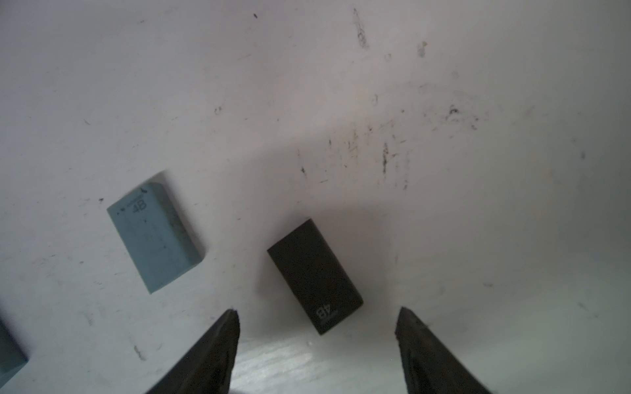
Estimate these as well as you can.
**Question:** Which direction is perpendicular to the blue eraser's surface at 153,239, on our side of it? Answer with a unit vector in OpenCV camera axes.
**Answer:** [-0.04, -0.02, -1.00]

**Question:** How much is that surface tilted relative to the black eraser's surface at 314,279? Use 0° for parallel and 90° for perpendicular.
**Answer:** 2 degrees

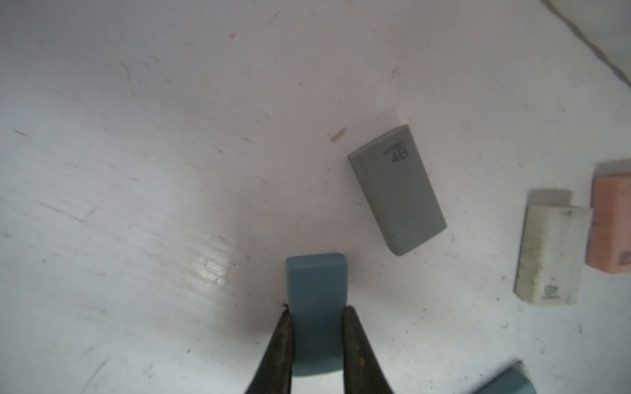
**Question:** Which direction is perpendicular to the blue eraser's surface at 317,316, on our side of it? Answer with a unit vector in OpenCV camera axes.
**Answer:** [0.11, 0.08, -0.99]

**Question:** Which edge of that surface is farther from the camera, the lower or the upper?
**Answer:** the lower edge

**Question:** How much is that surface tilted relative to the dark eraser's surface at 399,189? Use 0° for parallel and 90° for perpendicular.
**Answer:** 6 degrees

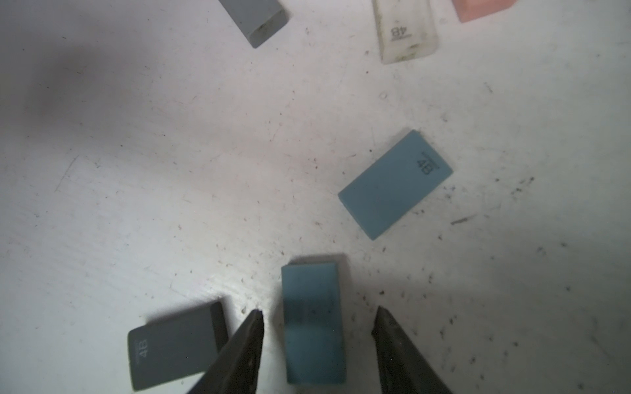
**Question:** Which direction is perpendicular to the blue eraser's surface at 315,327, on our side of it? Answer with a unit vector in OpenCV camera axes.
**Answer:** [-0.15, -0.14, -0.98]

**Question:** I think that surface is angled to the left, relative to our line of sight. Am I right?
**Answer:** yes

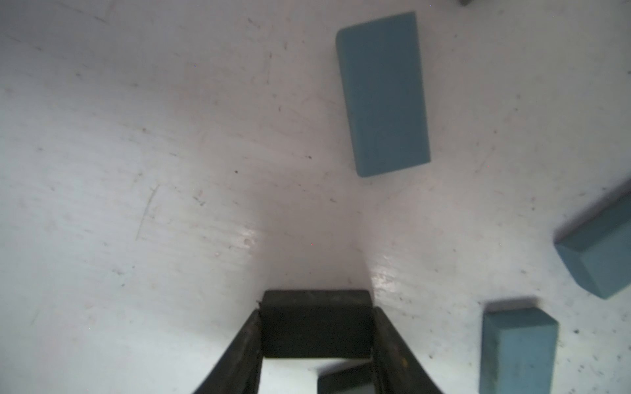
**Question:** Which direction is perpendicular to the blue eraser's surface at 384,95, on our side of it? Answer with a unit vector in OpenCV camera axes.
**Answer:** [-0.01, 0.24, -0.97]

